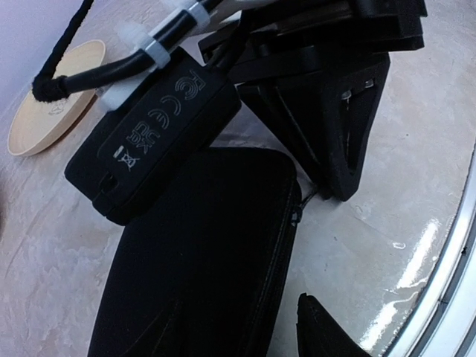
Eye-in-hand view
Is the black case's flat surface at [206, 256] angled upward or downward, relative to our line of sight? Up.
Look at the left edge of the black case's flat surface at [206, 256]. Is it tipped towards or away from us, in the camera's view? Away.
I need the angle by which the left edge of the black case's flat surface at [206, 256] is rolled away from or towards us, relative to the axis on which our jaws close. 17° away.
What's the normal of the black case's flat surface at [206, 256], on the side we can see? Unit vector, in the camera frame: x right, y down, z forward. x=-0.31, y=-0.44, z=-0.85
